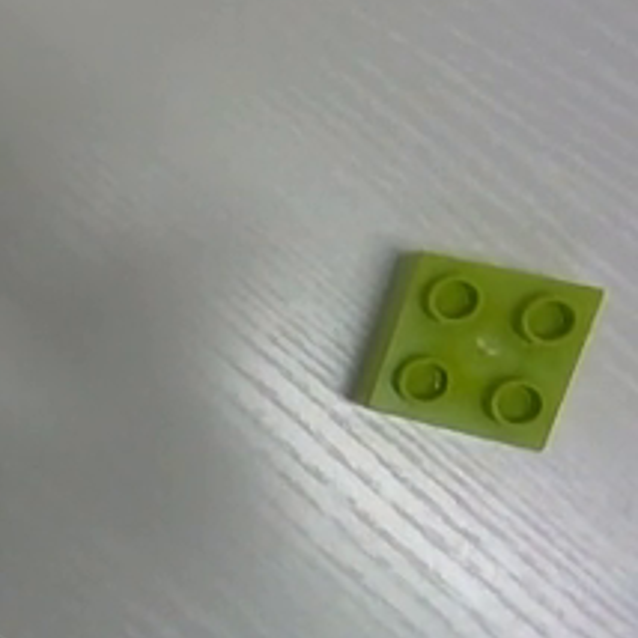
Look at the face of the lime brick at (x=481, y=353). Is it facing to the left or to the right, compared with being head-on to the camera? Right.
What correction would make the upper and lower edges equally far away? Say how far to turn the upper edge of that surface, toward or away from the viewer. Turn it 3° away from the viewer.
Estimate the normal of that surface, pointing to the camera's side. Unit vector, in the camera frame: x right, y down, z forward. [0.08, 0.03, -1.00]
